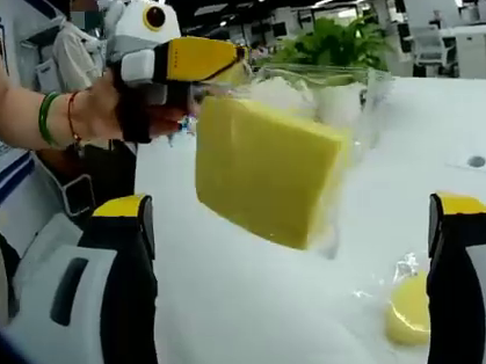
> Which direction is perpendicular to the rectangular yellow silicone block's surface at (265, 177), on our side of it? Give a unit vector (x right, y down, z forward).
(-0.60, 0.24, -0.76)
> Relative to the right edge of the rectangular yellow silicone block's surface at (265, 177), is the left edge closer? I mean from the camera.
No
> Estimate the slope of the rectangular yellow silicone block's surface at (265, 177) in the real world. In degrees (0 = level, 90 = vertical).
69°
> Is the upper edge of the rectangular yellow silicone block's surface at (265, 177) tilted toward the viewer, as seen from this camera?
Yes
